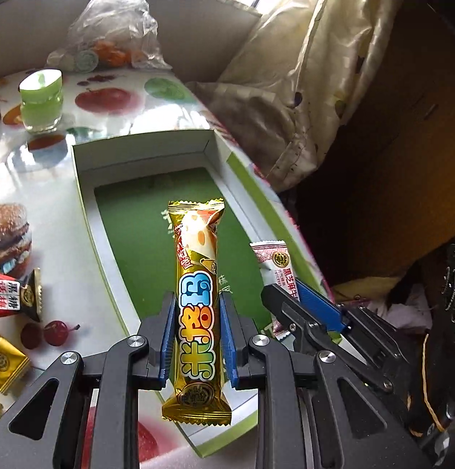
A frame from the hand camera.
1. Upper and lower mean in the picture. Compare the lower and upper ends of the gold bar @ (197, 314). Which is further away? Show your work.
Ends: upper (193, 198); lower (200, 427)
Axis, lower to upper (right, down, forward): [-0.09, -0.88, 0.47]
Result: upper
